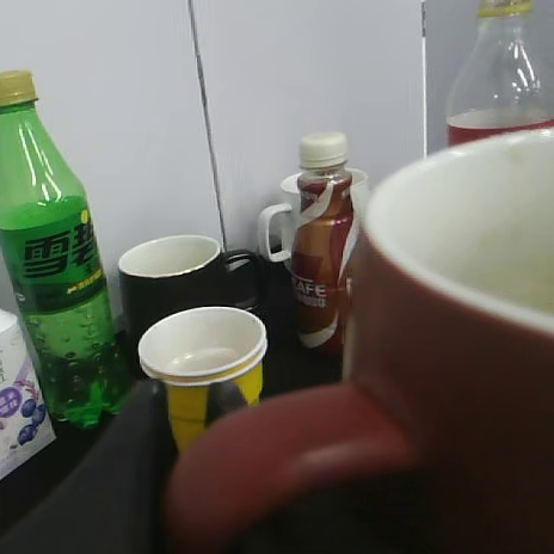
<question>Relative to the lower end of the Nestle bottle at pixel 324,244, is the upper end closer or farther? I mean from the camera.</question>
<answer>closer</answer>
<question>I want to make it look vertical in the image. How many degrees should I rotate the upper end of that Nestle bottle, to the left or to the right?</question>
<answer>turn it to the left by 2°</answer>
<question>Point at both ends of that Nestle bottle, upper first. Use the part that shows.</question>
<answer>327,132 and 321,353</answer>
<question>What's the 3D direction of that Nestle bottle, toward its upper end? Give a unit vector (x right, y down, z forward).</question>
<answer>x=0.01, y=-0.96, z=-0.27</answer>
